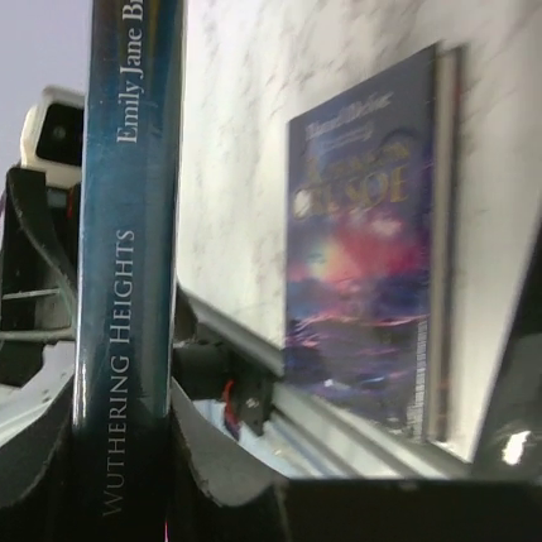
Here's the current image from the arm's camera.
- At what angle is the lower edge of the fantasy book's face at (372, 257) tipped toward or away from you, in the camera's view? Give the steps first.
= Normal (right, down, forward): [-0.87, 0.00, -0.49]
Result: Toward me by 1°.
